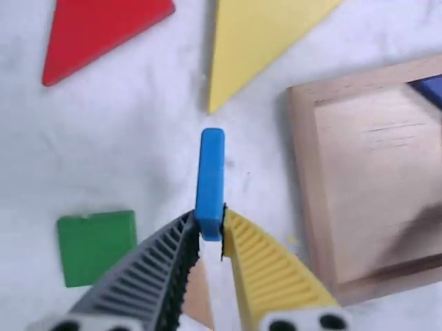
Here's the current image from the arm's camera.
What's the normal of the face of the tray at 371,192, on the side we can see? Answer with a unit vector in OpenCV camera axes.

x=0.08, y=0.17, z=-0.98

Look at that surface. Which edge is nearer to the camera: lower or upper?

upper

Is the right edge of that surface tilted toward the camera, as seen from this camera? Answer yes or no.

no

